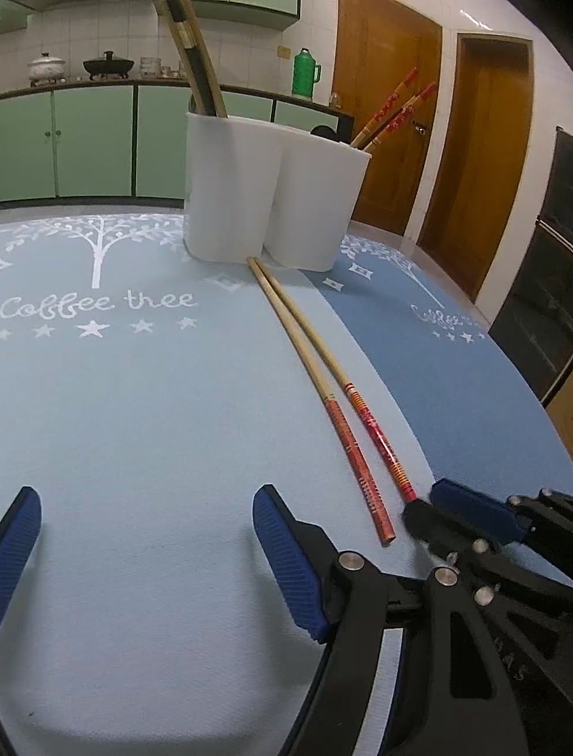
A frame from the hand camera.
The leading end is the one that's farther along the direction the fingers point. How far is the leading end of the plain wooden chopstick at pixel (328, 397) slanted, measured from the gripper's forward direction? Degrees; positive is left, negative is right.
5
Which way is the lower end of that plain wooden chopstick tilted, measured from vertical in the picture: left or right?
right
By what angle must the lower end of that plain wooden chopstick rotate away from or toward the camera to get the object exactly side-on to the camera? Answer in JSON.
{"turn": "away", "degrees": 41}
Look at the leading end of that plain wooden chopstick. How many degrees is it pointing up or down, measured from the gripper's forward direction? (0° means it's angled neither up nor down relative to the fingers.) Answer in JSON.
{"direction": "up", "degrees": 33}
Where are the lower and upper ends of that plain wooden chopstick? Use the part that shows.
(387, 544) and (247, 258)
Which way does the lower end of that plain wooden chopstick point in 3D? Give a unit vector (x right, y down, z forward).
x=0.33, y=0.71, z=-0.62
